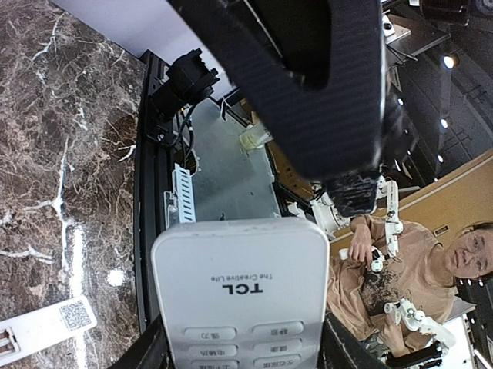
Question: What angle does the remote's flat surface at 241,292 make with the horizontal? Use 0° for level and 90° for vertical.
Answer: 64°

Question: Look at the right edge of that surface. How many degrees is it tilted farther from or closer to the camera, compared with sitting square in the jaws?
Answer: Farther from the camera by 3°

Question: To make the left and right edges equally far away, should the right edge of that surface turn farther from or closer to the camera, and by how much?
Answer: Turn it closer to the camera by 3°

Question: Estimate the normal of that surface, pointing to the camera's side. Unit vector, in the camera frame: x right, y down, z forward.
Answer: (0.07, 0.06, -1.00)

